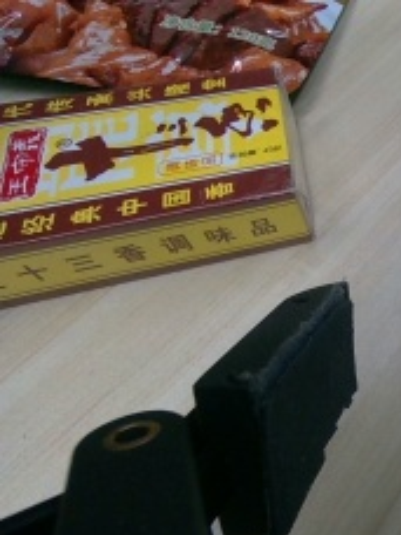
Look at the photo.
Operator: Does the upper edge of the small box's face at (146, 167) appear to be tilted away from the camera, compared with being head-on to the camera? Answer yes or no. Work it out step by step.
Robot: Normal (right, down, forward): x=-0.38, y=-0.54, z=-0.75
Result: yes
